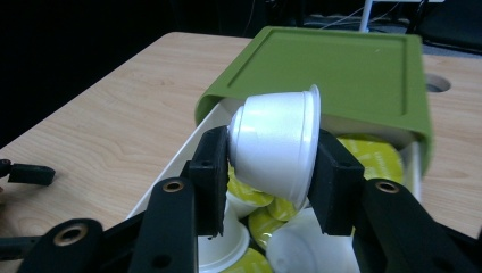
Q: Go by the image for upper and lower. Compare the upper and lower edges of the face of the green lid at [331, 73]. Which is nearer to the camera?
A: the lower edge
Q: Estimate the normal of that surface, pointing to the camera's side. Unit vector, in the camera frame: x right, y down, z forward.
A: [-0.12, -0.72, -0.69]
